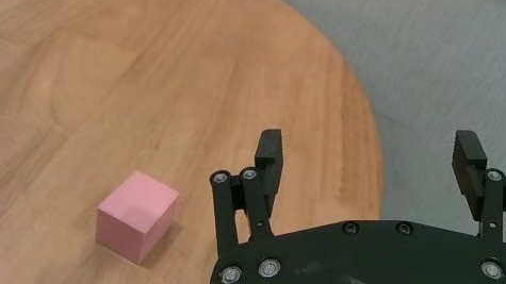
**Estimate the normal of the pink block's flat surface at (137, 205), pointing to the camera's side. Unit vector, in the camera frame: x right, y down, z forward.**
x=0.21, y=-0.68, z=-0.71

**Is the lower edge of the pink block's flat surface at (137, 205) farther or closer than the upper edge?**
Closer

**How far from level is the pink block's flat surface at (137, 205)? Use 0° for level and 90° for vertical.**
0 degrees

